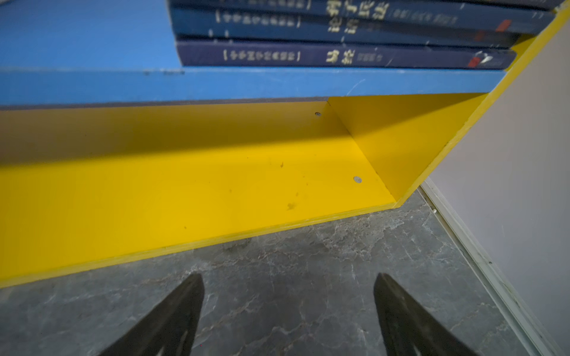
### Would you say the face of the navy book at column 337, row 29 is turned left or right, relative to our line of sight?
right

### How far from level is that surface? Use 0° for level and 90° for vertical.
86°

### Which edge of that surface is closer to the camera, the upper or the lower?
upper

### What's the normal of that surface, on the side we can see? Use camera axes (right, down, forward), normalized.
[0.29, 0.74, -0.60]

